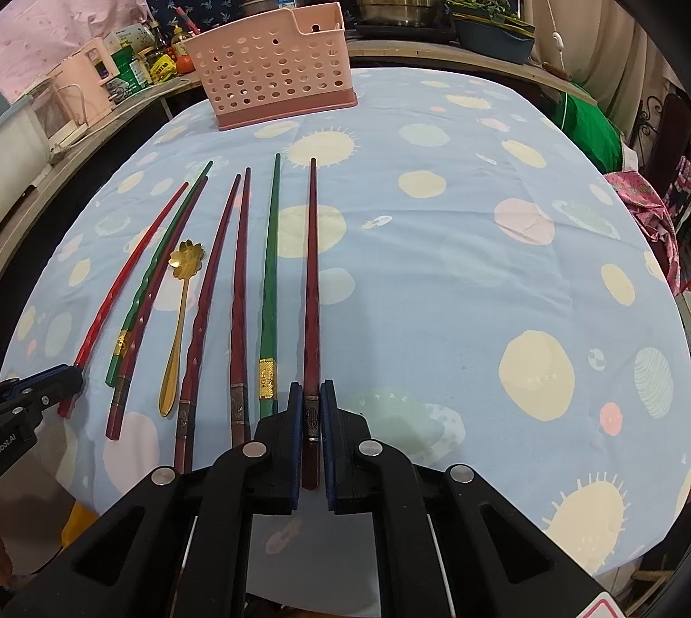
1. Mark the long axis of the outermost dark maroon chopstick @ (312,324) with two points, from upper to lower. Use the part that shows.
(313,158) and (310,489)
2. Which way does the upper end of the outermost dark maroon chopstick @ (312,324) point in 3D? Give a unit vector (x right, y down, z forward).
[-0.05, -0.84, 0.54]
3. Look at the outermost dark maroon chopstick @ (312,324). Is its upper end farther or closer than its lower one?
Farther.
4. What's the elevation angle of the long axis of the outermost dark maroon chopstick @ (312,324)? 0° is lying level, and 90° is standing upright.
1 deg.
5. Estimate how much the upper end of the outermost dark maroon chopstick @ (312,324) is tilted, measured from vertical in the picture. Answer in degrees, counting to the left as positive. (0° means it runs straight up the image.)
0
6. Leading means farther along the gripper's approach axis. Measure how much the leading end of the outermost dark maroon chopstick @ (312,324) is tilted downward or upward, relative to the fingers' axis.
Up by 44 deg.
